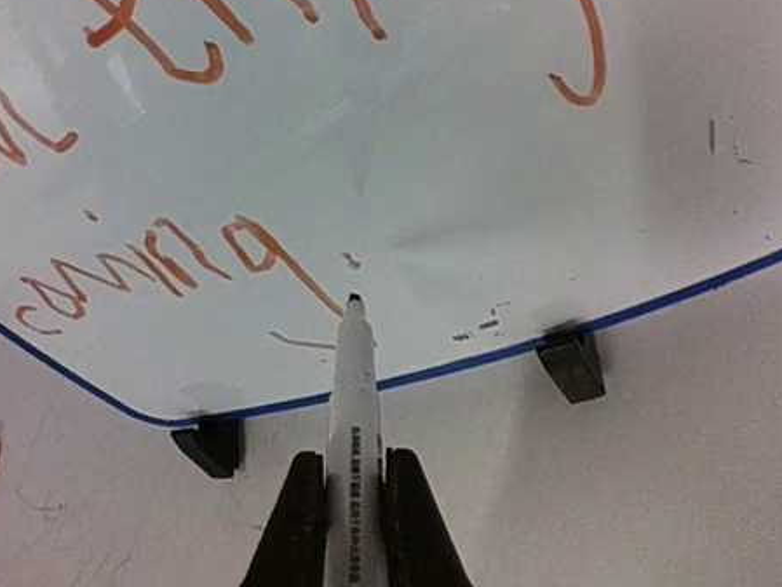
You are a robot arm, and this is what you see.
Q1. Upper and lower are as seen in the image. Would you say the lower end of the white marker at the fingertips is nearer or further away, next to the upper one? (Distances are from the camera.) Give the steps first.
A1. Ends: lower (x=352, y=586); upper (x=356, y=295)
Axis, upper to lower (right, down, forward): (0.05, 0.47, -0.88)
Result: nearer

